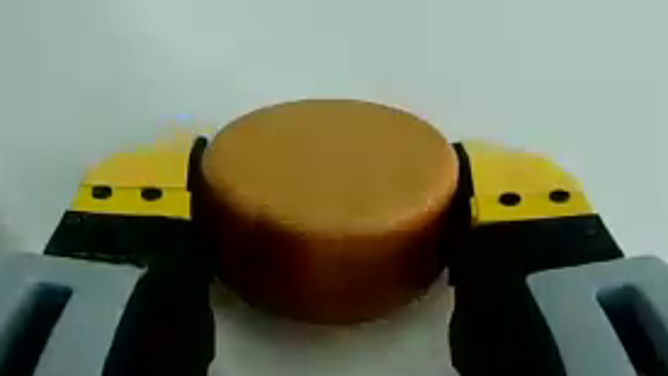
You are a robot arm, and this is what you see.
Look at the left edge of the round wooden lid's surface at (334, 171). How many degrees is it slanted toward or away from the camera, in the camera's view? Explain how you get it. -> Normal (right, down, forward): x=0.02, y=-0.71, z=-0.70
Result: toward by 2 deg
